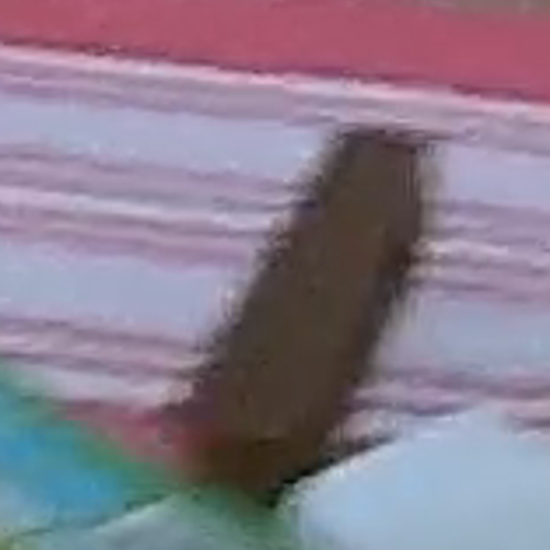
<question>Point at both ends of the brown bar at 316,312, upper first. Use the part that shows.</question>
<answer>406,125 and 223,499</answer>
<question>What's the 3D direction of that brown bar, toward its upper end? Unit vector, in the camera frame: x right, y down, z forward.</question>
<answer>x=0.26, y=-0.48, z=0.84</answer>
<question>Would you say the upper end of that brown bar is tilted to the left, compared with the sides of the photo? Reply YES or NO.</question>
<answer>NO</answer>
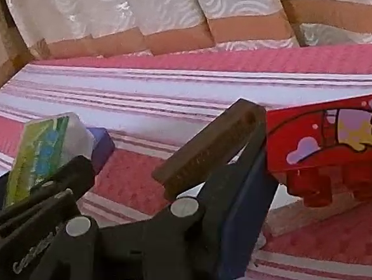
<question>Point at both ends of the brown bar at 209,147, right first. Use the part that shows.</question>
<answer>259,103 and 160,191</answer>
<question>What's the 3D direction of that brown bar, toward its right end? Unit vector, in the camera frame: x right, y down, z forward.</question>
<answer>x=0.72, y=-0.58, z=0.39</answer>
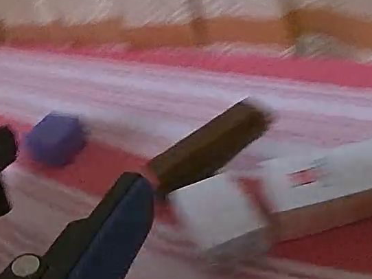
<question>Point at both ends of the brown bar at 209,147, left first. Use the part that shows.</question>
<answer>152,187 and 266,106</answer>
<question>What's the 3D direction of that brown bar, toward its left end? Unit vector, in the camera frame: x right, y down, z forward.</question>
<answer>x=-0.70, y=0.45, z=-0.55</answer>
